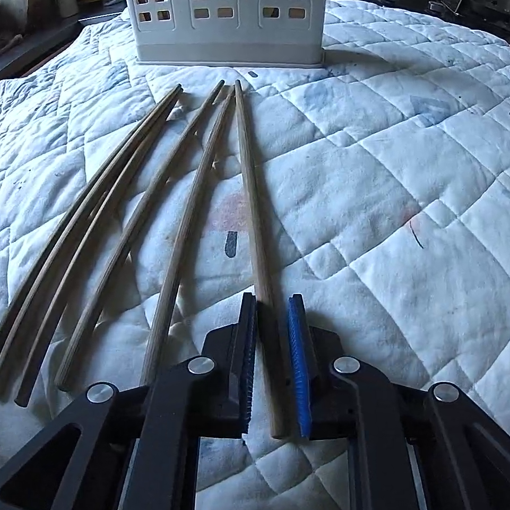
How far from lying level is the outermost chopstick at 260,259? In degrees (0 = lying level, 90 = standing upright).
1 deg.
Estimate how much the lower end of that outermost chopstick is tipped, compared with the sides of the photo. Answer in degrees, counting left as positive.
-8
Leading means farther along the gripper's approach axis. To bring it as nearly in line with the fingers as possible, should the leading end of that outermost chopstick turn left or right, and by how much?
Turn it right by 9 deg.
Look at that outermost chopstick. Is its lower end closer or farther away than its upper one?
Closer.
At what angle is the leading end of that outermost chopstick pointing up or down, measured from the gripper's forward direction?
Up by 37 deg.
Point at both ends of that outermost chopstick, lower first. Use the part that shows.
285,437 and 238,80
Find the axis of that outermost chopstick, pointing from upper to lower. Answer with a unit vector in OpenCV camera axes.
x=0.10, y=0.83, z=-0.54
